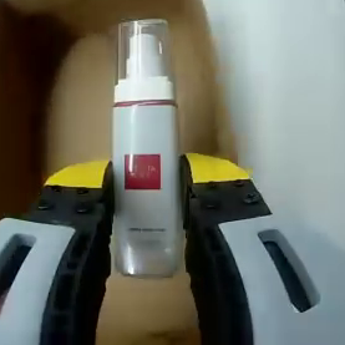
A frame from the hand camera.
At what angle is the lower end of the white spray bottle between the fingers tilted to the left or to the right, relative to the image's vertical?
1° right.
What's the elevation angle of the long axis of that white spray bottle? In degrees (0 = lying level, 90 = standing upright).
2°.
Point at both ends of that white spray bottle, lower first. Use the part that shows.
148,278 and 143,19
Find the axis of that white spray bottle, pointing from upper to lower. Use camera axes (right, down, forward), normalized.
x=0.05, y=1.00, z=-0.02
